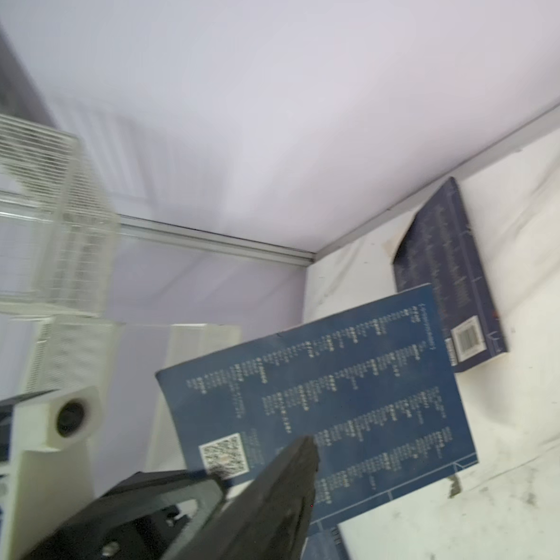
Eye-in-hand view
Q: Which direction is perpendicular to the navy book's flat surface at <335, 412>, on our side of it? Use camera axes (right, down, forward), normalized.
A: x=-0.26, y=-0.07, z=-0.96
